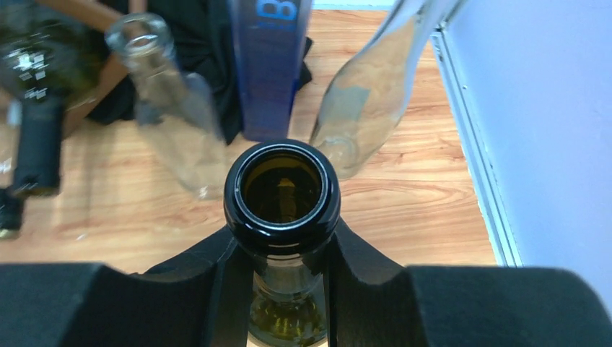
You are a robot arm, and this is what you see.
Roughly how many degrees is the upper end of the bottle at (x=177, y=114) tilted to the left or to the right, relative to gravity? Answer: 1 deg right
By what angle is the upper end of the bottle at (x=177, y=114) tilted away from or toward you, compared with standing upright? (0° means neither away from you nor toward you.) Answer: 7 deg away
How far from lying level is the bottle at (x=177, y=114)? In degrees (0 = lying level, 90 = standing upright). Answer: 83 deg
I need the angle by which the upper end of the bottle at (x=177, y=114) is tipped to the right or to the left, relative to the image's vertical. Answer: 26 deg left
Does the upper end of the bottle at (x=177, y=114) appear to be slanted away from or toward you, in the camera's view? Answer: Toward
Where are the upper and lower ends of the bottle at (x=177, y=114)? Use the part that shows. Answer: (x=128, y=14) and (x=218, y=198)
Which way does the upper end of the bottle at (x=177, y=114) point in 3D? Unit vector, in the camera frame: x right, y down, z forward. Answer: (0.08, -0.43, -0.90)
